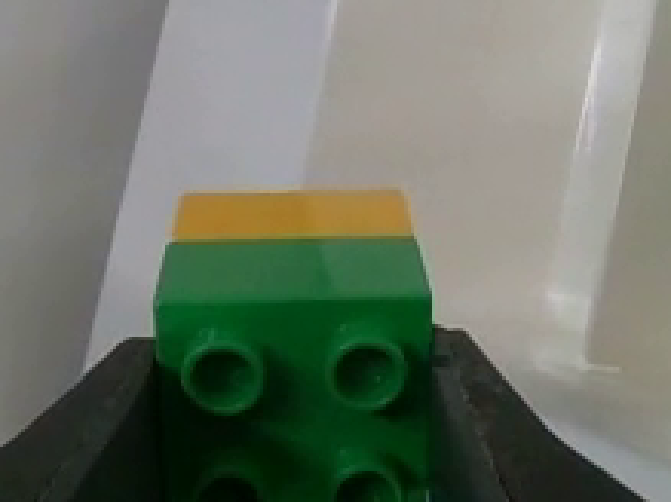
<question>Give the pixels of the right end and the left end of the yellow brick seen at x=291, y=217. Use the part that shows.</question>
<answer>x=409, y=217 and x=172, y=218</answer>
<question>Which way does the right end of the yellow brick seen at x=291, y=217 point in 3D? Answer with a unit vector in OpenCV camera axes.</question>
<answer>[1.00, 0.00, -0.04]</answer>
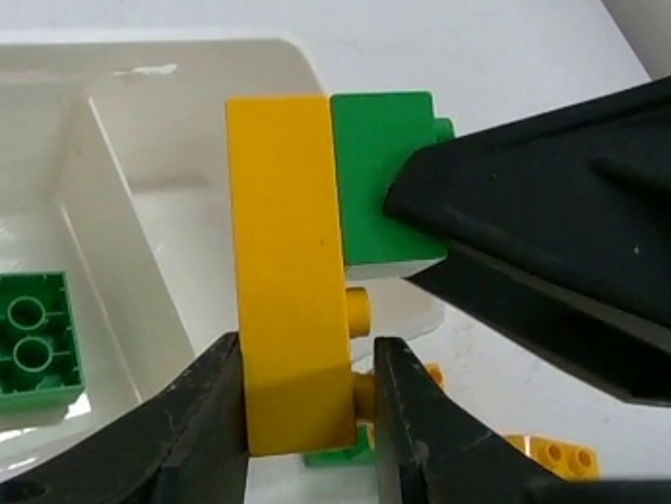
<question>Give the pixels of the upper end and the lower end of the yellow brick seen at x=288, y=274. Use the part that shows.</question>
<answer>x=274, y=97 and x=302, y=452</answer>
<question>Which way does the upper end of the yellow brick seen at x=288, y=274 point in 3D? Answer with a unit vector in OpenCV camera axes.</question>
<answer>[-0.09, -0.97, 0.21]</answer>
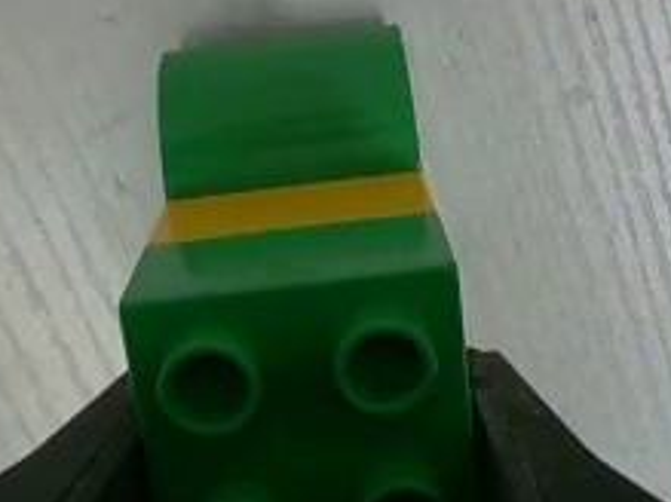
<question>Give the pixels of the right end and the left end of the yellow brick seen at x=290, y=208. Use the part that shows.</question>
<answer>x=429, y=190 and x=149, y=226</answer>
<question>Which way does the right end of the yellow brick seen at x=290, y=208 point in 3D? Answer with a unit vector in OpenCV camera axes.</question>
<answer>[0.99, -0.13, 0.01]</answer>
